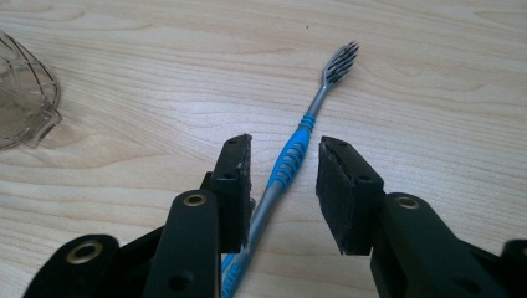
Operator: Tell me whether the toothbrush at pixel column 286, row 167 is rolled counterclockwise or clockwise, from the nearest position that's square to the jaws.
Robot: Clockwise
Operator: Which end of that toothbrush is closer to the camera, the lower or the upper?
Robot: The lower end
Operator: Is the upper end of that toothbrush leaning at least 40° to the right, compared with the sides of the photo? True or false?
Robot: False
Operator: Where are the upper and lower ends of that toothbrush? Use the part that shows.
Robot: column 349, row 39 and column 222, row 297
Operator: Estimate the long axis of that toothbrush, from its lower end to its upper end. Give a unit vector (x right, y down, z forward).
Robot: (0.45, -0.84, 0.29)
